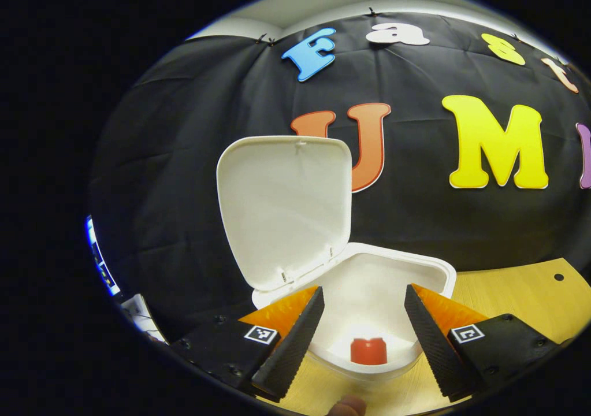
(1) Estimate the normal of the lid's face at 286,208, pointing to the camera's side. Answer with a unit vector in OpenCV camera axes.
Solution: [0.61, 0.19, -0.77]
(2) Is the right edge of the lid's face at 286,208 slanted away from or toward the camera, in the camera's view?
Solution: away
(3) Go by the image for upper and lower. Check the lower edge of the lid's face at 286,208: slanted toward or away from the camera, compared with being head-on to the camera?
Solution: away
